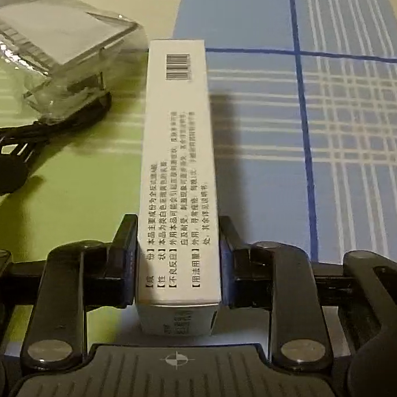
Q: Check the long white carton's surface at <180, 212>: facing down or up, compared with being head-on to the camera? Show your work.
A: Normal (right, down, forward): [0.01, -0.57, -0.82]
Result: Up.
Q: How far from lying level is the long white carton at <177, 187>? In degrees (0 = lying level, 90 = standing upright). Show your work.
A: Ends: upper <177, 39>; lower <178, 334>
Axis, lower to upper (right, down, forward): [-0.03, -0.83, 0.56]
Up: [-0.03, -0.49, -0.87]
Result: 5 degrees.
